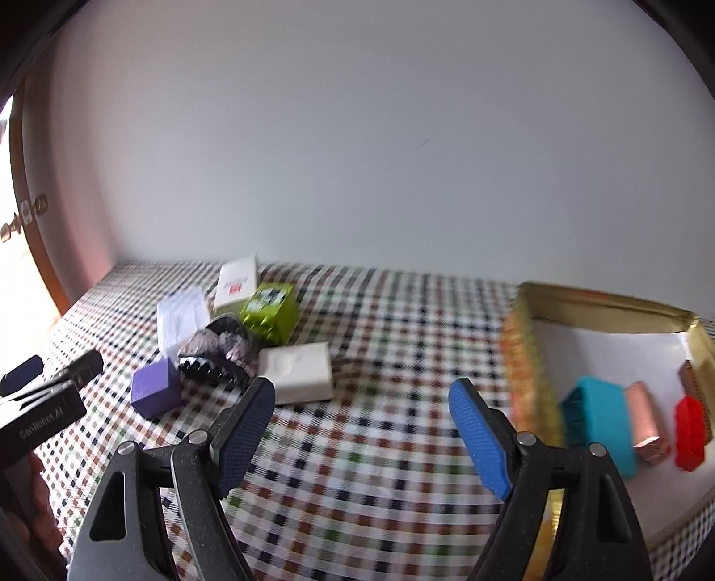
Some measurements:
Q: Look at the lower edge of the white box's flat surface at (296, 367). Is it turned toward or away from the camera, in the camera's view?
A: Toward.
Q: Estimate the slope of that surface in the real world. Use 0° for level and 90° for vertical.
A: 2°.
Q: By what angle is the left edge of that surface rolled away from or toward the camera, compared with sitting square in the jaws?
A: Away by 1°.
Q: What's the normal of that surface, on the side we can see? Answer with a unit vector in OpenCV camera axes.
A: x=-0.01, y=-0.81, z=-0.59
